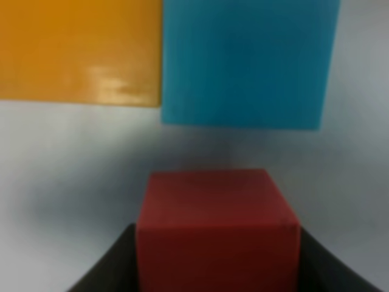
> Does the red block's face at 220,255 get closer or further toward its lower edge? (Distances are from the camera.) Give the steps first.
Normal (right, down, forward): x=0.05, y=0.21, z=-0.98
Result: further
